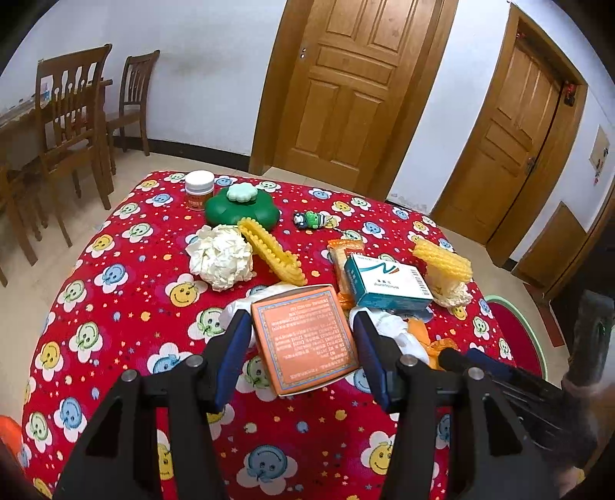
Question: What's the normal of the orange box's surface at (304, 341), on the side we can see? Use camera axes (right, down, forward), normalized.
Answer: x=0.19, y=-0.58, z=-0.79

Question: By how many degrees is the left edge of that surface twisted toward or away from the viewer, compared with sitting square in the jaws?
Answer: 9° toward

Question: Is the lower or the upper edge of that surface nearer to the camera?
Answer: Lower

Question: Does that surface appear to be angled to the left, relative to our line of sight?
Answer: No

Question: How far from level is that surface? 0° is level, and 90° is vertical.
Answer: 13°

